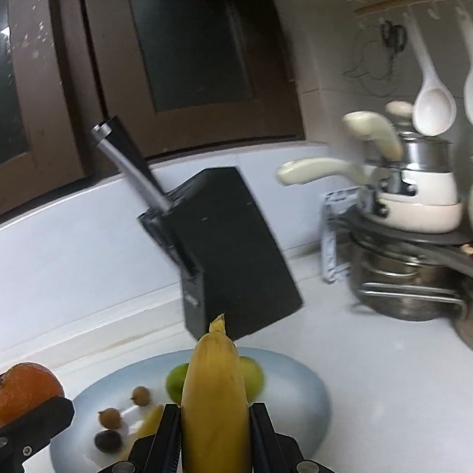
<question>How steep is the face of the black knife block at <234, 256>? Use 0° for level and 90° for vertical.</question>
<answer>89 degrees</answer>
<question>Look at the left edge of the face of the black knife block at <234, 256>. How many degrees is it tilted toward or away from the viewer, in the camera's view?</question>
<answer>30 degrees toward</answer>
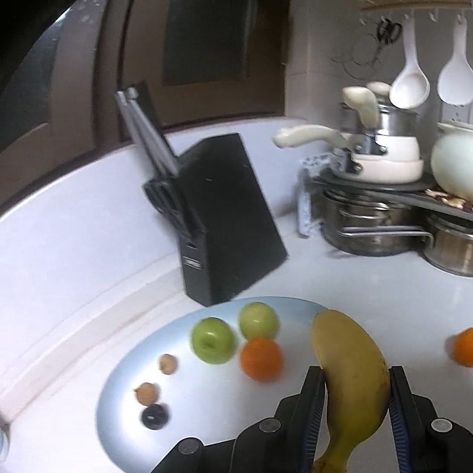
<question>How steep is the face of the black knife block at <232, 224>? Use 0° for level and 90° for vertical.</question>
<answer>89 degrees</answer>
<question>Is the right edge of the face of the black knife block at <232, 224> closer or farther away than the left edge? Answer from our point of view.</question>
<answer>farther away</answer>
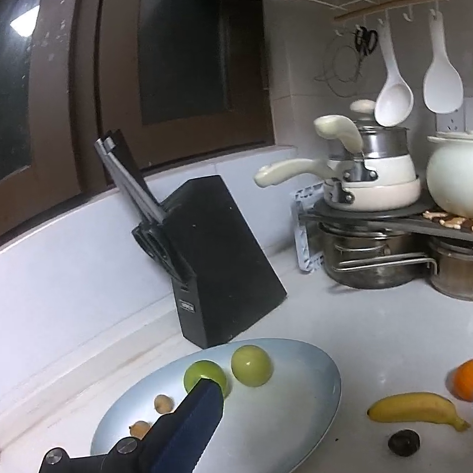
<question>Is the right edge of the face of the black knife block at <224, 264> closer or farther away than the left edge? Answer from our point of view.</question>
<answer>farther away</answer>
